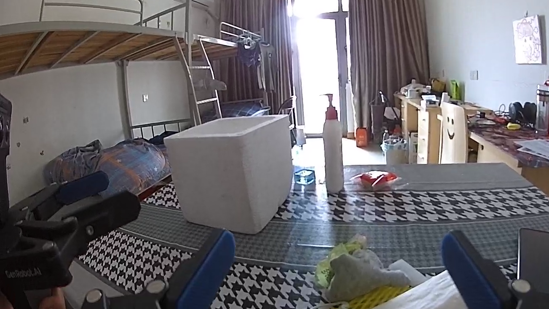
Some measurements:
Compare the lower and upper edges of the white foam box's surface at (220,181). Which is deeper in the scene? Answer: lower
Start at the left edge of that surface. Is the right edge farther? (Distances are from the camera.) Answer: no
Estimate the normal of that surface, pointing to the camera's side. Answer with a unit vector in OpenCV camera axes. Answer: (-0.41, 0.30, -0.86)
